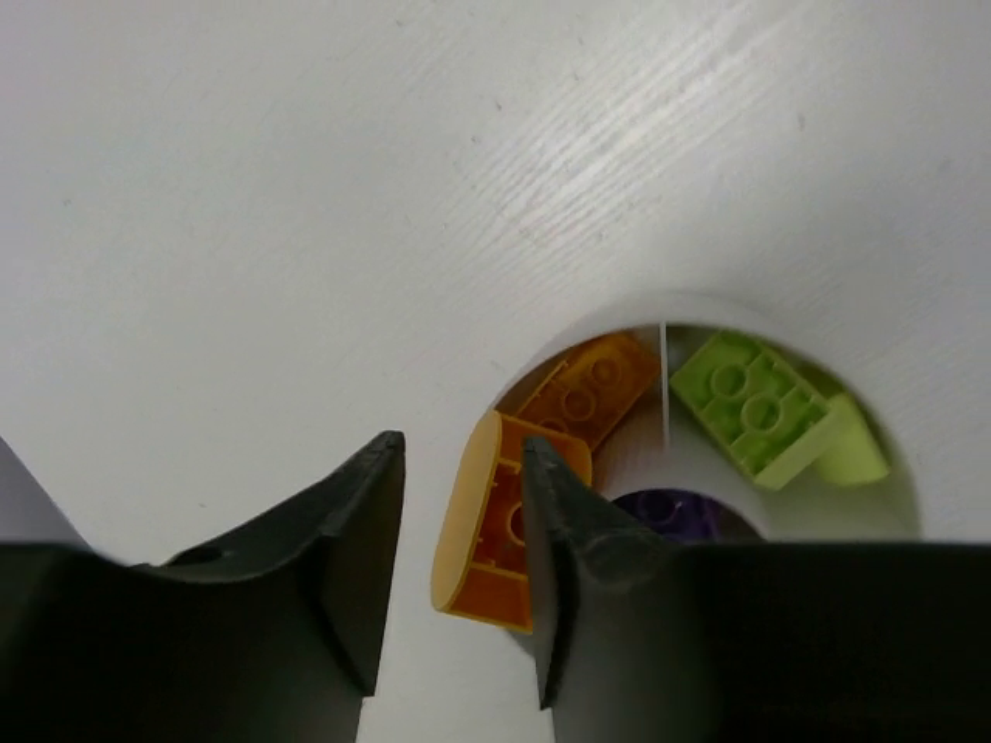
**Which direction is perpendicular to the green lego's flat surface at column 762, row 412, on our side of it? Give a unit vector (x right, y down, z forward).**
(-0.59, -0.28, -0.75)

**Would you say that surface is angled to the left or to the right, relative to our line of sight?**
left

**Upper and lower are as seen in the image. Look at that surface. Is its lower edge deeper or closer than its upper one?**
closer

